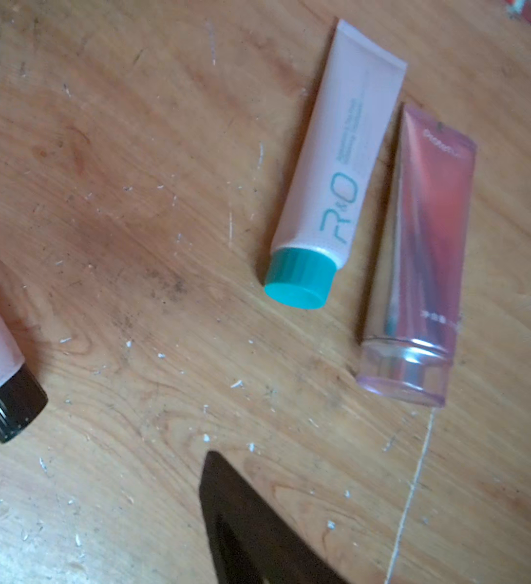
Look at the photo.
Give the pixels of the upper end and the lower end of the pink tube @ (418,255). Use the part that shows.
(434,97) and (404,400)
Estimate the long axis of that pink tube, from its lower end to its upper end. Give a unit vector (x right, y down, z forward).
(0.20, -0.88, 0.43)
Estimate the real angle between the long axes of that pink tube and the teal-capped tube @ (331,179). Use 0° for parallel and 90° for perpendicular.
4°
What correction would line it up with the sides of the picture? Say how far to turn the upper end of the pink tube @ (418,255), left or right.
turn it 6° left
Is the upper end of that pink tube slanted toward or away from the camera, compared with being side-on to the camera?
away from the camera
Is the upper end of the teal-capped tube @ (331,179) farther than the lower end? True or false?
true
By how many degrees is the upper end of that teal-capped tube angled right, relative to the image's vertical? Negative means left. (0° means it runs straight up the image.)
17
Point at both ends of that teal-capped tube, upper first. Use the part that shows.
(382,14) and (293,306)
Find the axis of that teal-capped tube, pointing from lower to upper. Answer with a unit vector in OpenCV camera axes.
(0.27, -0.86, 0.43)
